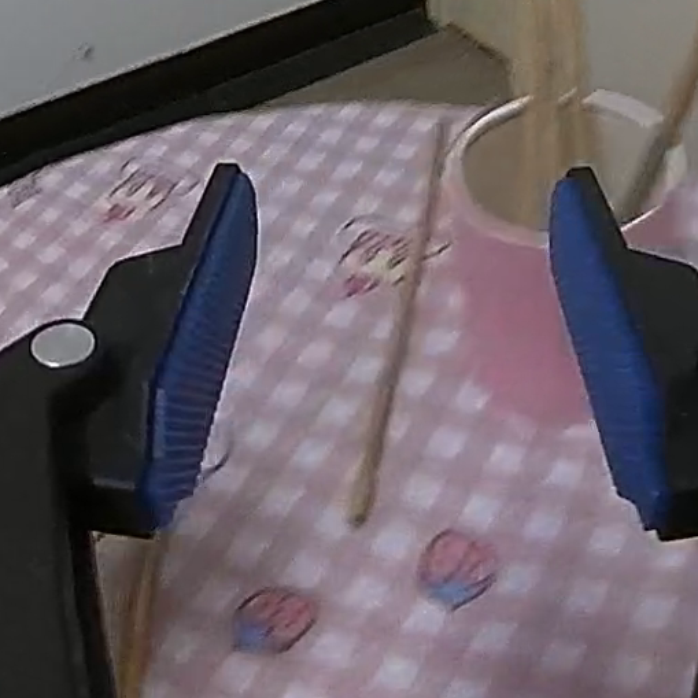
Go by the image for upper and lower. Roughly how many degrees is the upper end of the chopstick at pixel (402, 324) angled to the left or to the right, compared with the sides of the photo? 13 degrees to the right
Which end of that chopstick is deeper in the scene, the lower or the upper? the upper end
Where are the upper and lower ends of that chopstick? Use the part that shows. (447, 117) and (354, 527)
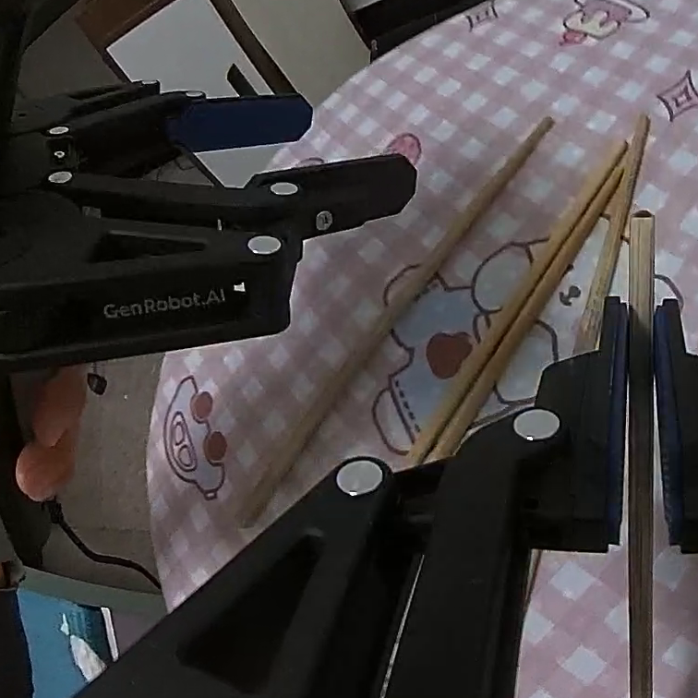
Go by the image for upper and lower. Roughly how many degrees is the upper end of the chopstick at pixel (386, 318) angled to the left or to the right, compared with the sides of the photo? 38 degrees to the right
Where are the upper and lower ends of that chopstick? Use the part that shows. (552, 119) and (238, 523)
